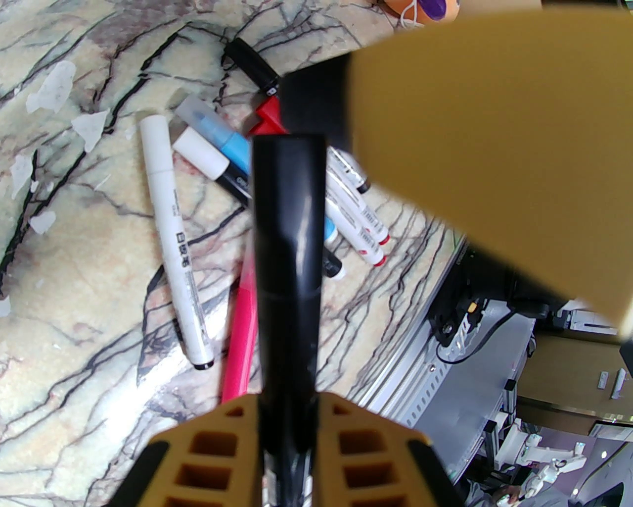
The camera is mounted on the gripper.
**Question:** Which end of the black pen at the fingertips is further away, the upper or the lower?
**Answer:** the lower end

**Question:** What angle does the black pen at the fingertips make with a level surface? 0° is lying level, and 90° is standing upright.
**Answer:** 12°

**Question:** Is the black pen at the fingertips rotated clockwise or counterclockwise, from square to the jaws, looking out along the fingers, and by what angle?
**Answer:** counterclockwise by 1°

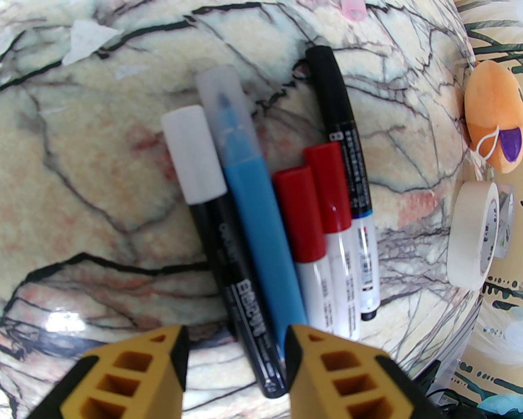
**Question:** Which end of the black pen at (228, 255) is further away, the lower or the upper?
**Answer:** the lower end

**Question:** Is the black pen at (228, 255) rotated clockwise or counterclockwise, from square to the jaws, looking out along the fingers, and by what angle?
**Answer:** counterclockwise by 19°

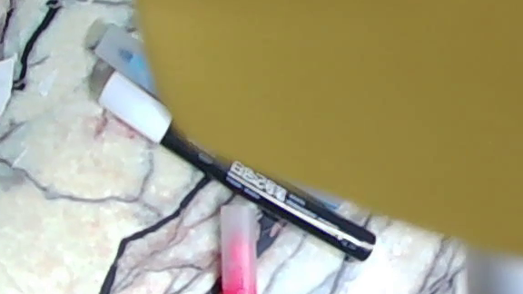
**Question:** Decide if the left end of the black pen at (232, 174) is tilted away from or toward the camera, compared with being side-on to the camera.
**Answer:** toward the camera

